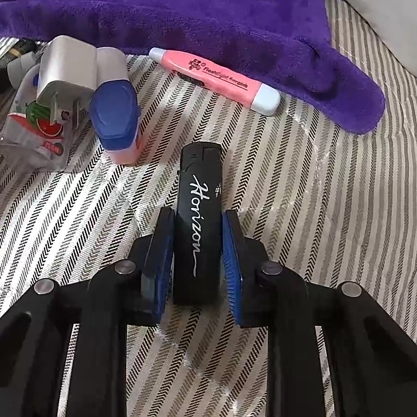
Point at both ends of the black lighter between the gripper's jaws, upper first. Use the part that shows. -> (200, 141) and (195, 306)
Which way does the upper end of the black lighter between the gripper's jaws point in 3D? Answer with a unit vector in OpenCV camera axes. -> [0.02, -0.98, 0.18]
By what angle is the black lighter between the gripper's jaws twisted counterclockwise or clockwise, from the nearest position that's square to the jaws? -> CW by 2°.
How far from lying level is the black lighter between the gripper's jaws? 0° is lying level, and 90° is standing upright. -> 4°.
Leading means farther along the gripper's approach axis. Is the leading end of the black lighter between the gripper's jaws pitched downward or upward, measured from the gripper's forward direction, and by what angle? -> Up by 52°.
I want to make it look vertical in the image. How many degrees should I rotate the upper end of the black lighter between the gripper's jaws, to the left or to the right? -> Turn it left by 2°.
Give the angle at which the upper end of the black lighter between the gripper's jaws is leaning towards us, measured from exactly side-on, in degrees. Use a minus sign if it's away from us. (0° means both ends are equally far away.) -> -8
